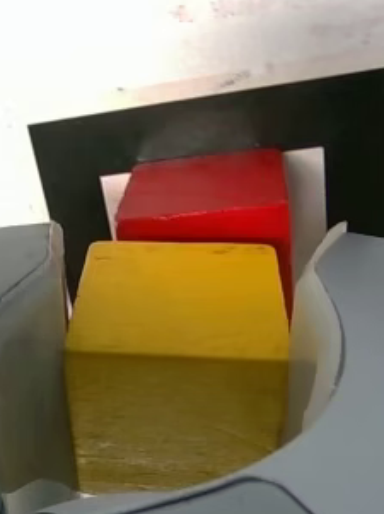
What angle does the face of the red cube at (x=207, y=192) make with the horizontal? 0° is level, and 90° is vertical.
90 degrees.
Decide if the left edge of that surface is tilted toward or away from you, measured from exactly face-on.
Away.
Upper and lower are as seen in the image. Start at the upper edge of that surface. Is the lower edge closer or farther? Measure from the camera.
Closer.
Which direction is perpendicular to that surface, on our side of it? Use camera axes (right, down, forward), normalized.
x=-0.11, y=-0.89, z=-0.44
